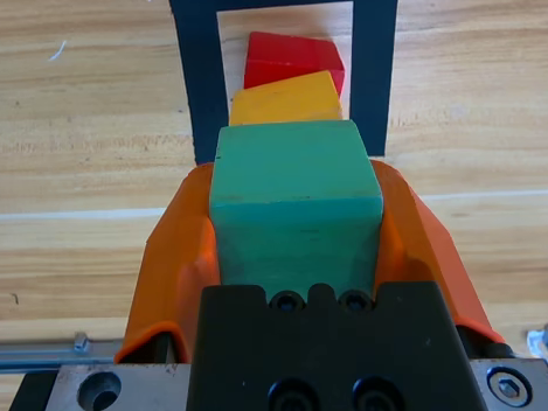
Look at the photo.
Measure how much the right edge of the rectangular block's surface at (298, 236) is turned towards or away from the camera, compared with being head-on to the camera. 5° away from the camera.
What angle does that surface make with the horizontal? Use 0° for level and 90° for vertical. 1°.
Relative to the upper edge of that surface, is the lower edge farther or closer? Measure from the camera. Farther.
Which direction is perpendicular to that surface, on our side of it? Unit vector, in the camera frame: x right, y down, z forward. x=0.02, y=0.60, z=-0.80
